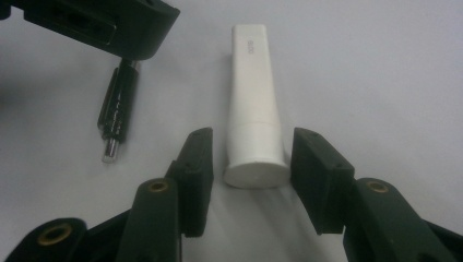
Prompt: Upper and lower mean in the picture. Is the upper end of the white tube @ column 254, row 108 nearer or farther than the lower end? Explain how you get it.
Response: Ends: upper column 249, row 24; lower column 258, row 188
Axis, lower to upper (right, down, forward): (0.01, -0.84, 0.55)
Result: Farther.

